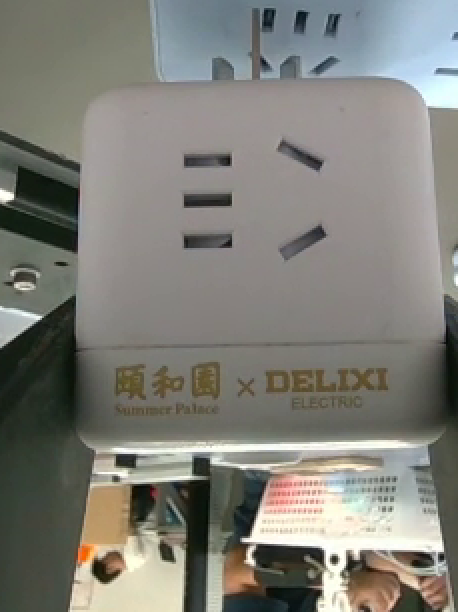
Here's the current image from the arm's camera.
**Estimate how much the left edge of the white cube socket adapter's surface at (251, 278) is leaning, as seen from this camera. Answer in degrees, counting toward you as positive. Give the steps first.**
Normal (right, down, forward): [-0.07, -0.14, -0.99]
Result: -3

